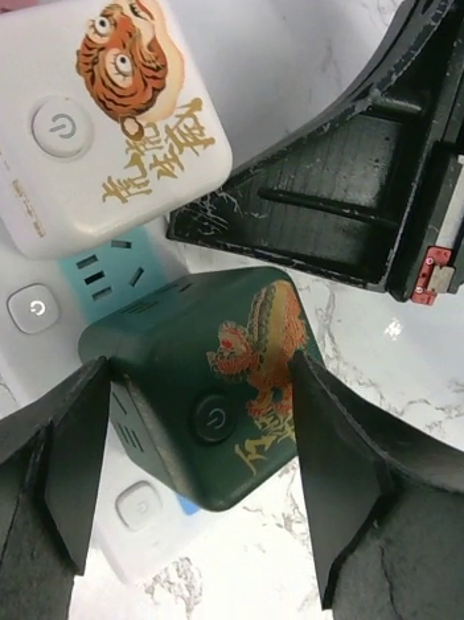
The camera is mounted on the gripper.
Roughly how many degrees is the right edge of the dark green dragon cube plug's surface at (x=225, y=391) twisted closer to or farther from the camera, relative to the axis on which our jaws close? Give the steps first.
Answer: Normal (right, down, forward): x=0.47, y=-0.03, z=-0.88
Line between the fingertips: x=1.00, y=-0.01, z=0.05
Result: 25 degrees farther.
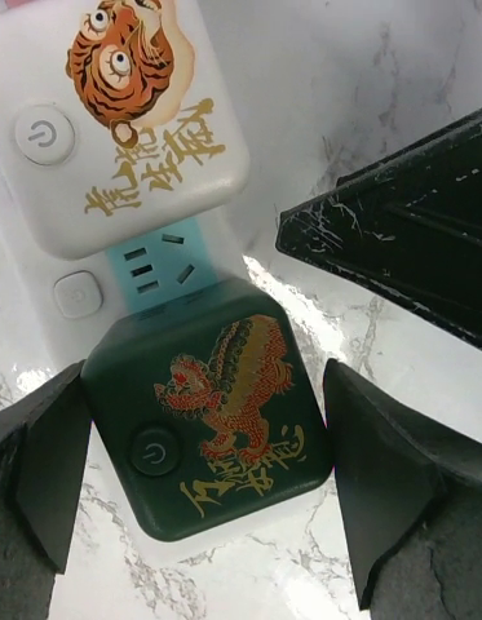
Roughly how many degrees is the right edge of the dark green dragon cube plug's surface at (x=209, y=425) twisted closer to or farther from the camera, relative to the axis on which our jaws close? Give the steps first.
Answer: Normal (right, down, forward): x=0.11, y=0.06, z=-0.99
Line between the fingertips: x=1.00, y=-0.01, z=0.05
Result: 4 degrees farther.
